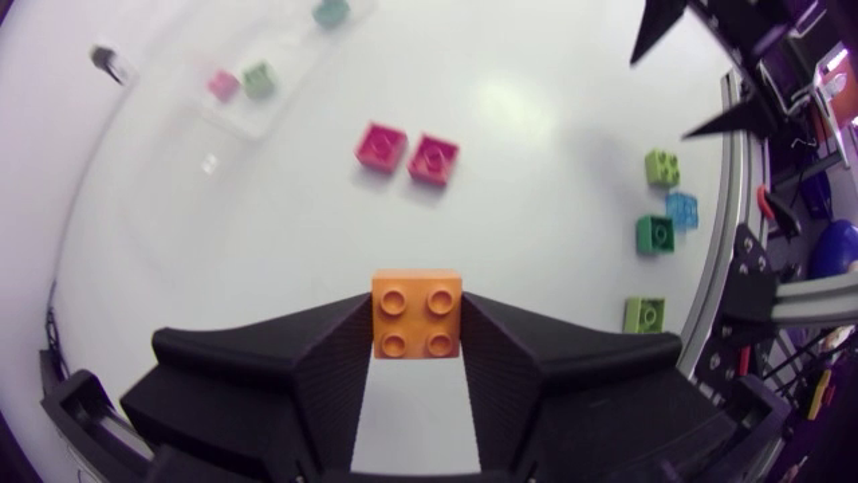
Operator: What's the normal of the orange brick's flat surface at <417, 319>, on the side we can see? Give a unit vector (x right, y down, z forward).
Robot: [0.06, -0.01, -1.00]
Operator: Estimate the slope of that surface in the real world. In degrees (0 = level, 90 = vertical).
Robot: 10 degrees
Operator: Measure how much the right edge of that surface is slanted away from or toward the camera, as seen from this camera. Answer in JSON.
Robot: {"direction": "away", "degrees": 1}
